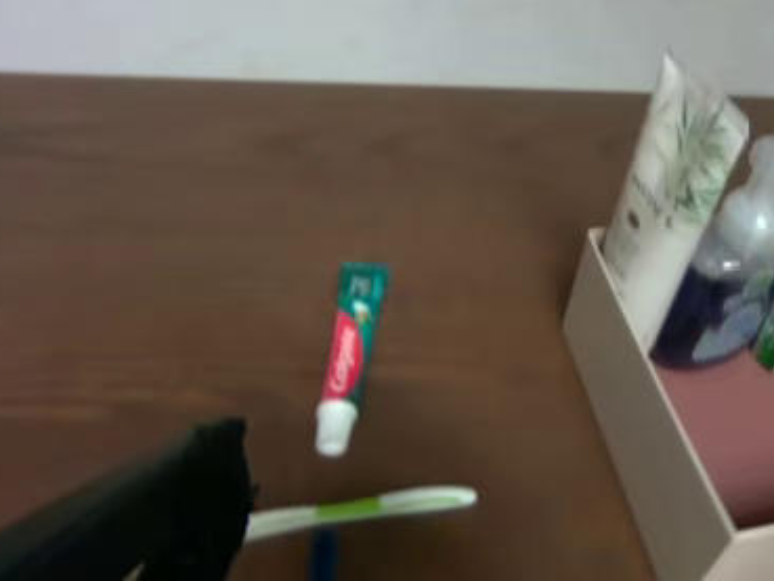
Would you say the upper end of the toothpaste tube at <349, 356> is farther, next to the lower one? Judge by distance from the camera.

yes

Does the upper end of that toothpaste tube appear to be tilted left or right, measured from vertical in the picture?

right

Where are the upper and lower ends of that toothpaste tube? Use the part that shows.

<367, 262> and <330, 456>

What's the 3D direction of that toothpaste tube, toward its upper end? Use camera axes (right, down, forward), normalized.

x=0.09, y=-0.68, z=0.72

